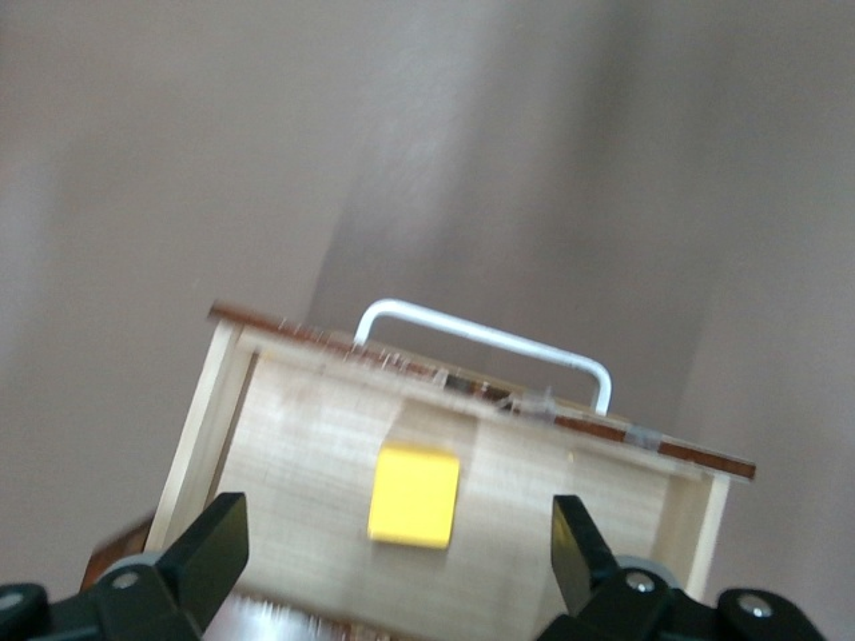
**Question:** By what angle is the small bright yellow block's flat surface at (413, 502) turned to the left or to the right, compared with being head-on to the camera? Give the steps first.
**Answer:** Normal (right, down, forward): [0.00, -0.10, -1.00]
Result: left by 1 degree

